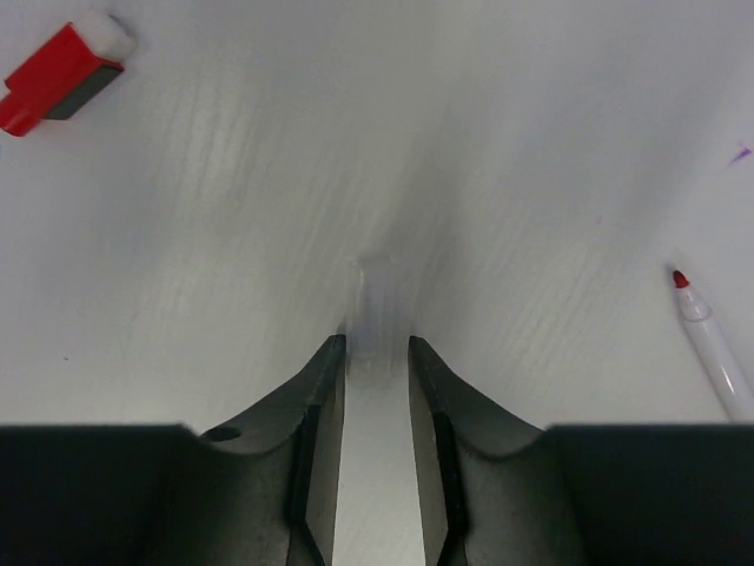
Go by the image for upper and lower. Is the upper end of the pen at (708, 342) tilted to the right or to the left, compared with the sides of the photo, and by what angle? left by 25°
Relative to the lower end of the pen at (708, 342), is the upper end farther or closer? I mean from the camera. closer
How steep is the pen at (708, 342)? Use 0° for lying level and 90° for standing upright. 3°
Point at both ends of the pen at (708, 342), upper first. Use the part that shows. (675, 270) and (745, 421)
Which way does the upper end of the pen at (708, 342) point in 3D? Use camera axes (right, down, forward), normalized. [-0.53, -0.82, -0.22]
